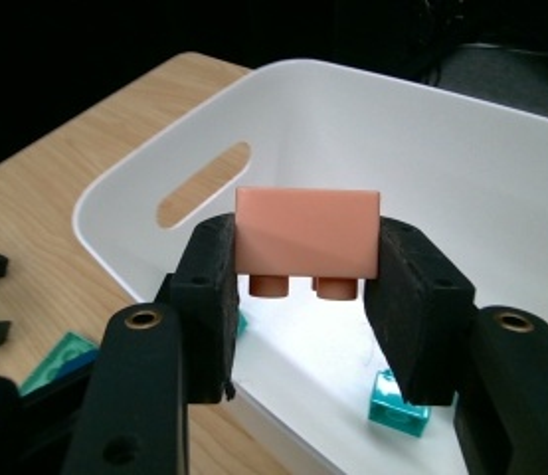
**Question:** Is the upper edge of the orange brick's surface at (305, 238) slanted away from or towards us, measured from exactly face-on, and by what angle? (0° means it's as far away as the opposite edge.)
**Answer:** Away from us by 1°

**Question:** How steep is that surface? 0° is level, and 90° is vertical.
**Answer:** 41°

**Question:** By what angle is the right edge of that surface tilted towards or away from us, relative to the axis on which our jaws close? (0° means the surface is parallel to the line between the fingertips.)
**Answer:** Towards us by 2°

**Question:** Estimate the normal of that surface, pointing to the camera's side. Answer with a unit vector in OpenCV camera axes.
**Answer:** [-0.02, -0.02, -1.00]

